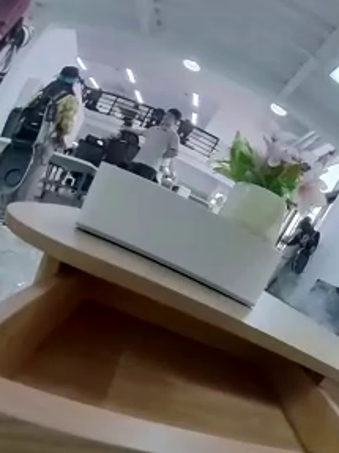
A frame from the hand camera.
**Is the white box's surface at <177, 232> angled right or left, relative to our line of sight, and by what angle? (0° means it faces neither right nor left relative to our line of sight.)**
3° left.

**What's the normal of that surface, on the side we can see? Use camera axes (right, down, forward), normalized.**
(-0.08, -0.03, -1.00)

